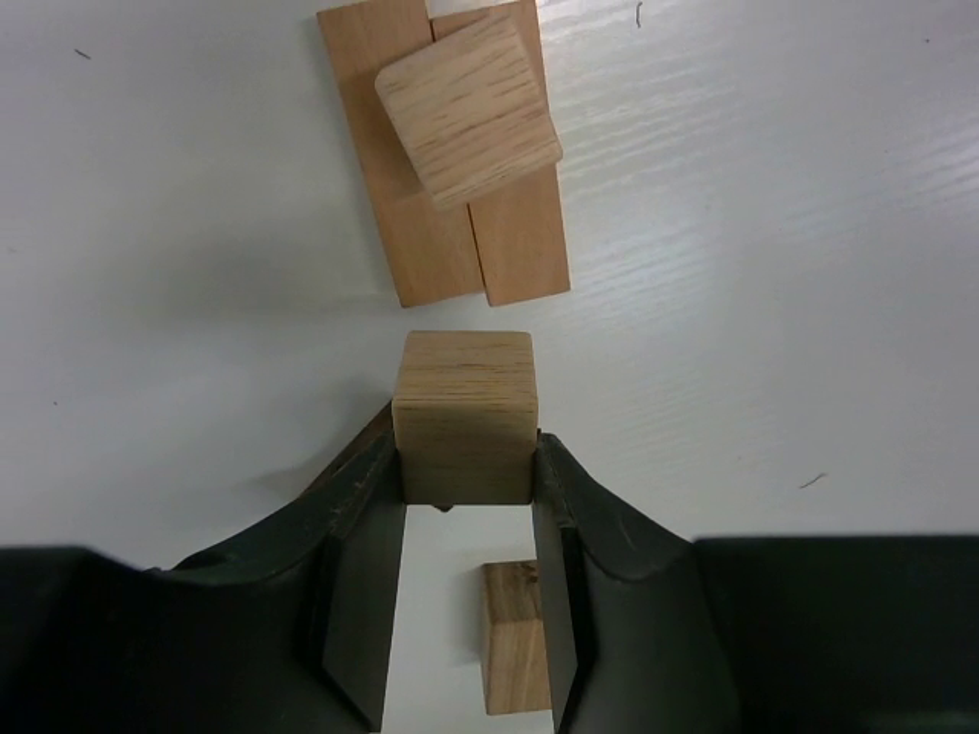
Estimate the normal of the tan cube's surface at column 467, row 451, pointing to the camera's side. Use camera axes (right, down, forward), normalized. (-0.04, 0.52, -0.85)
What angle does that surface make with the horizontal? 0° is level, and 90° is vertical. 9°.
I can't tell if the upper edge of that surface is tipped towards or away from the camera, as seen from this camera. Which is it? Towards.
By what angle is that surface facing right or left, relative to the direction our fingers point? Left by 3°.
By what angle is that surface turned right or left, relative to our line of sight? Left by 5°.
